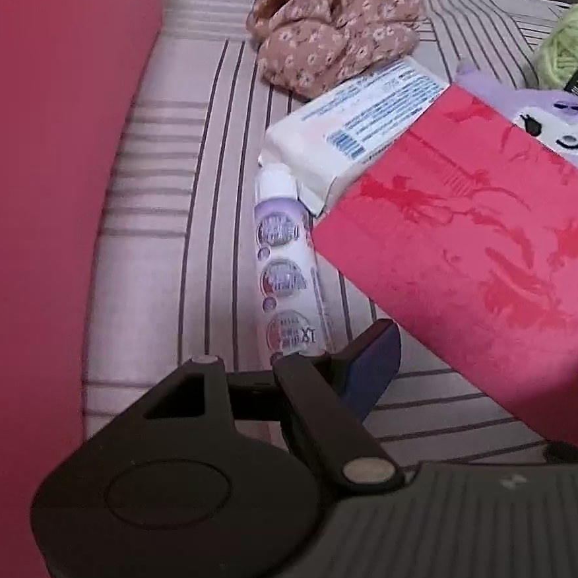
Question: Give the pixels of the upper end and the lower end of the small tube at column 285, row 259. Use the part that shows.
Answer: column 276, row 159 and column 301, row 358

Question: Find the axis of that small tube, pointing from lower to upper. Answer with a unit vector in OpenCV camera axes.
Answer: (-0.12, -0.88, 0.46)

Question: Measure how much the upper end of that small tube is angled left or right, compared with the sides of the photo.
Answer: 7° left

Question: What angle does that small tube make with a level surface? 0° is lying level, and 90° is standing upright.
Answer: 3°

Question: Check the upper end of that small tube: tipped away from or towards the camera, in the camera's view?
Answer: Away

